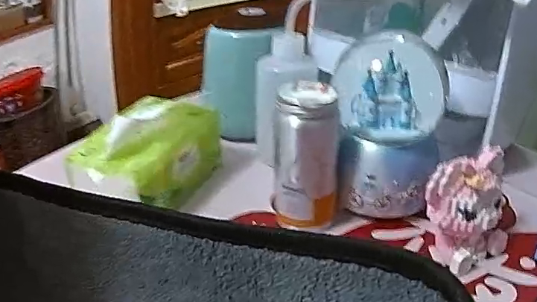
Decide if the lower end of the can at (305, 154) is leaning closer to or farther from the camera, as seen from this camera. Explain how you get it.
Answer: Ends: lower (305, 228); upper (308, 80)
Axis, upper to lower (right, down, forward): x=0.02, y=0.93, z=0.36
Result: farther
